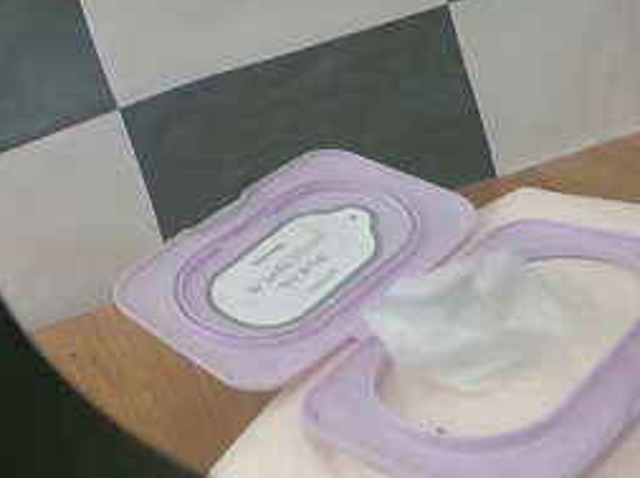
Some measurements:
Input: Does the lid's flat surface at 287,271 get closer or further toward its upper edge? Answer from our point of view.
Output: further
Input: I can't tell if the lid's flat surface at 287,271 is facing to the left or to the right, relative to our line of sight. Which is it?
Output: to the left
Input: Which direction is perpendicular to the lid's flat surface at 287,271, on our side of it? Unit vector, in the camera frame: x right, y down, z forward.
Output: [-0.09, -0.80, -0.59]
